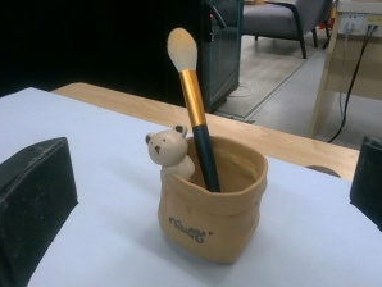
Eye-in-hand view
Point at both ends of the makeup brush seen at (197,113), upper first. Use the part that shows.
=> (179,27) and (213,192)
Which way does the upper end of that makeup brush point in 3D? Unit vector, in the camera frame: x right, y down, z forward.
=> (-0.19, -0.95, 0.23)
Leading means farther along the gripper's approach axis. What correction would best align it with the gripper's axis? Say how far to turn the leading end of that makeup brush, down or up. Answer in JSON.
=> {"turn": "down", "degrees": 60}
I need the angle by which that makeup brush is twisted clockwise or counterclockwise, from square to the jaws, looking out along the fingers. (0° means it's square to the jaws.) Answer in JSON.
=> {"direction": "counterclockwise", "degrees": 13}
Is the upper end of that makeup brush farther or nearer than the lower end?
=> Farther
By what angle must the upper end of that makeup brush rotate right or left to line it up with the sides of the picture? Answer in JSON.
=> {"turn": "right", "degrees": 12}
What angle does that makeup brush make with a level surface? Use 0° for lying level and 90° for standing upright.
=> 43 degrees
